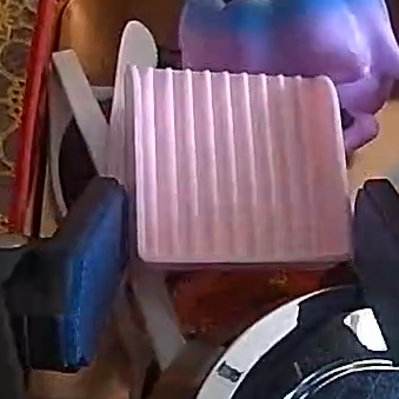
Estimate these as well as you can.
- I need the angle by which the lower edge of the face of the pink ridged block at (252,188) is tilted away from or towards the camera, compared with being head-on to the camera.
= Towards the camera by 23°
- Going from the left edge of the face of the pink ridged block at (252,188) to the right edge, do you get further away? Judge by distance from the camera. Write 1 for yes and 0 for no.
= 1
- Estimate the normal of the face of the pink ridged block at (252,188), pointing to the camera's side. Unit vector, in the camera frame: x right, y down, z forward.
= [0.17, -0.37, -0.91]
